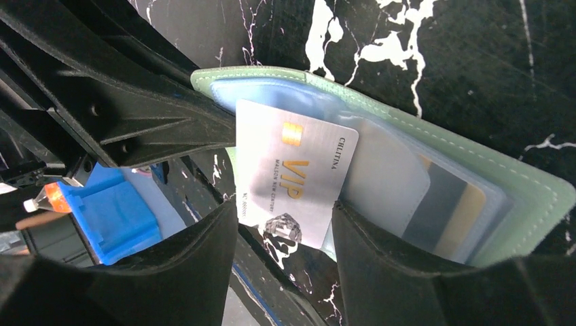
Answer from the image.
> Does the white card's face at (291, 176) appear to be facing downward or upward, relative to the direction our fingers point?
up
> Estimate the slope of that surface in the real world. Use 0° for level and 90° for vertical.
27 deg
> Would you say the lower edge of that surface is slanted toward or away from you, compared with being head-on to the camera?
away
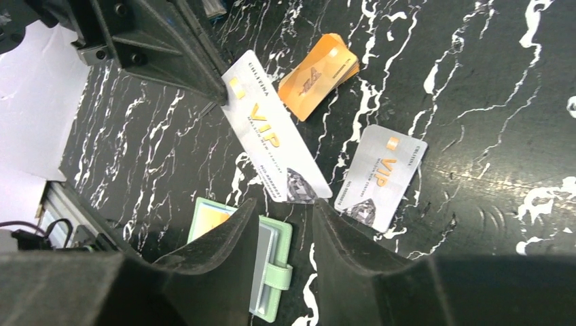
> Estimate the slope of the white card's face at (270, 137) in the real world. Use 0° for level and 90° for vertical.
41 deg
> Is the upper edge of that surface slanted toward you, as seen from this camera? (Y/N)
Y
